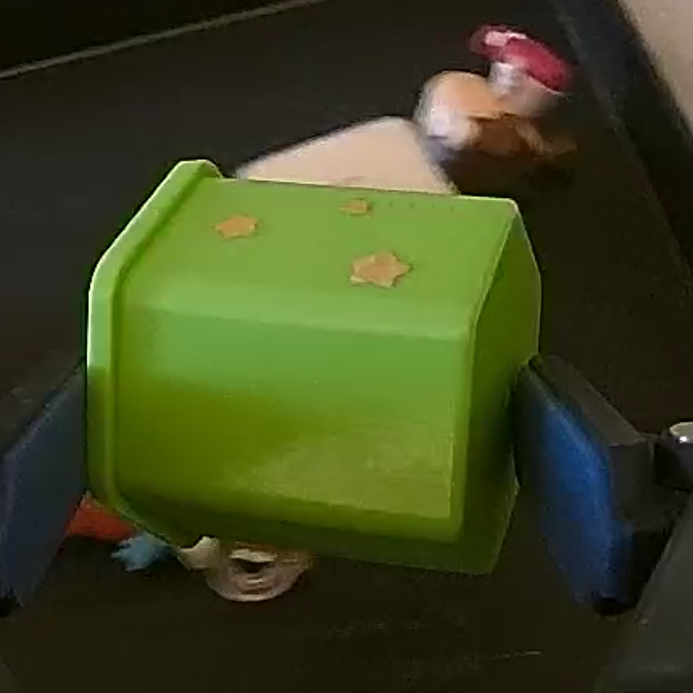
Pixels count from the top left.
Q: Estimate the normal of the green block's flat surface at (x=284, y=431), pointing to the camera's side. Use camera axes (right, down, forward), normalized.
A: [-0.24, 0.24, -0.94]
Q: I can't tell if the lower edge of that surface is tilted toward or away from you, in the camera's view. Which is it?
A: Away
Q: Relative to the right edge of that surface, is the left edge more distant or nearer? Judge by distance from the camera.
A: More distant
